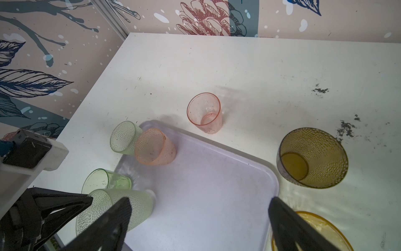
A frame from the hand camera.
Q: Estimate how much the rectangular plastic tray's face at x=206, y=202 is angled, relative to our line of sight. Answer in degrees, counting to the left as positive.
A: 16
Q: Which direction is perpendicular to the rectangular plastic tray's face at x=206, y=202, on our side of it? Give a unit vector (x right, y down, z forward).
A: [-0.31, -0.38, -0.87]
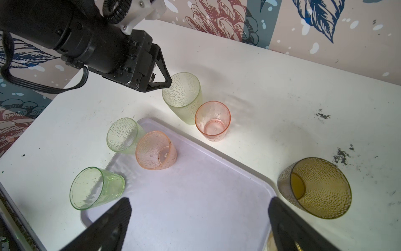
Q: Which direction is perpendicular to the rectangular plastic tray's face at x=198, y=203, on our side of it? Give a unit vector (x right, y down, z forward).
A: [-0.16, -0.36, -0.92]
